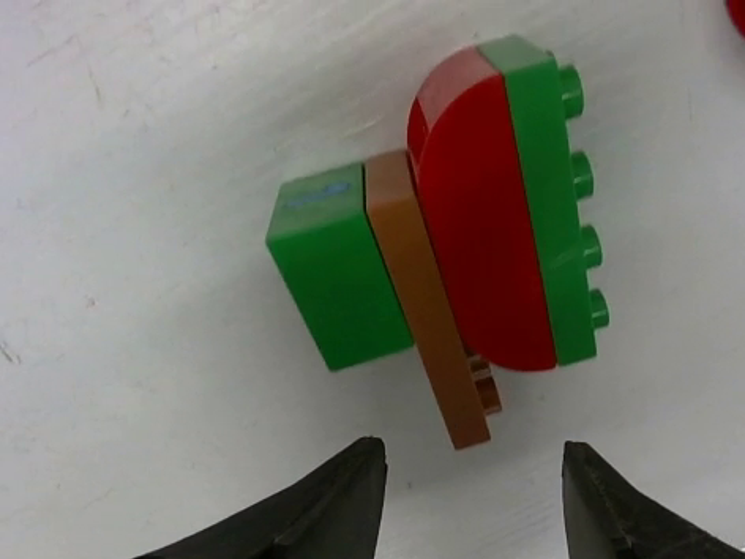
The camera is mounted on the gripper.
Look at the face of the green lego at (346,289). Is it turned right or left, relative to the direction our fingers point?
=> Right.
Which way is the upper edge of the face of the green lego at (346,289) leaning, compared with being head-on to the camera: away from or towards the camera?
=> Towards the camera.
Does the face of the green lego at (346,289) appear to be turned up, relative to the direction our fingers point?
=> Yep.
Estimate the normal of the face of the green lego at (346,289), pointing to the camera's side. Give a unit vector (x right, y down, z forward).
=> [0.02, 0.45, -0.89]
